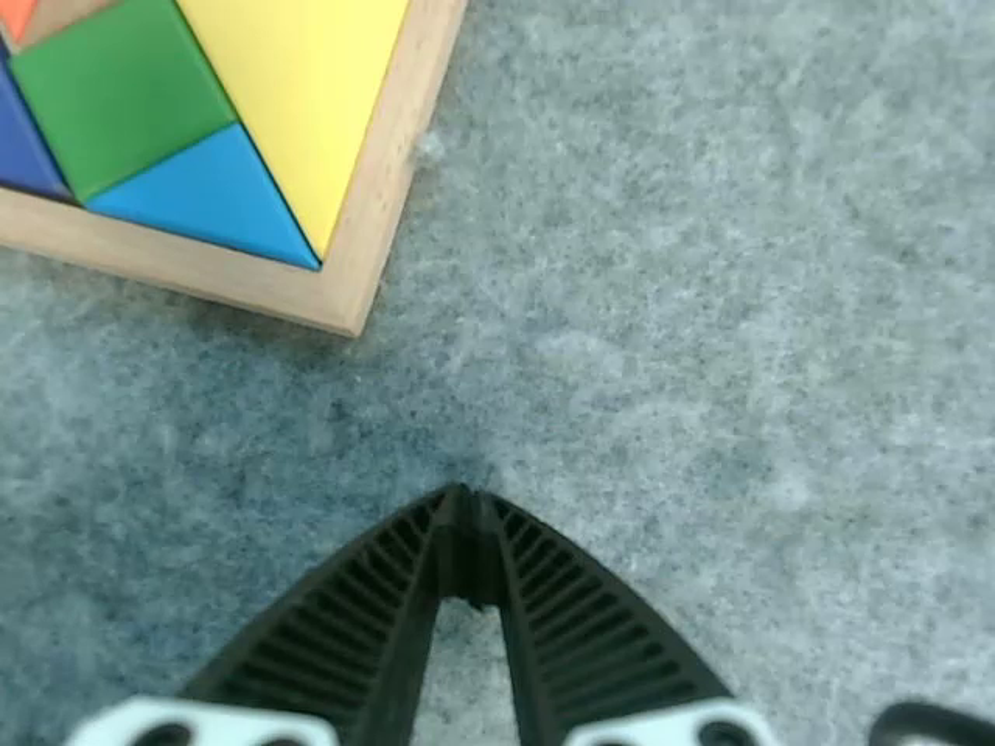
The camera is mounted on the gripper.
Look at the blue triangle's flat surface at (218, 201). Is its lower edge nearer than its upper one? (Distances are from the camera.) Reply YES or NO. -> YES
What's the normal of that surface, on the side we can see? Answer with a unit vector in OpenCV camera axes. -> x=0.00, y=-0.15, z=-0.99
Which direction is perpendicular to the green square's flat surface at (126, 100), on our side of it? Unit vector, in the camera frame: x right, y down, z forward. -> x=0.00, y=-0.15, z=-0.99
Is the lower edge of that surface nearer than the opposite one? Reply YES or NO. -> YES
